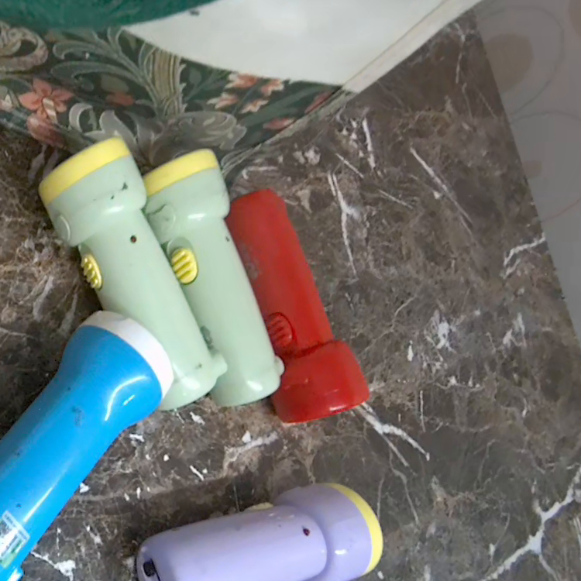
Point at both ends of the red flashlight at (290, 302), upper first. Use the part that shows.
(250, 193) and (332, 415)
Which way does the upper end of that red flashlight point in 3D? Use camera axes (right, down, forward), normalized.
(-0.35, -0.93, 0.11)
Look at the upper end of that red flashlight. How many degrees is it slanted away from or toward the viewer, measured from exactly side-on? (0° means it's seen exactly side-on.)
6° away from the viewer.
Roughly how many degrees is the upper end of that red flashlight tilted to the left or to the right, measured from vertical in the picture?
20° to the left.
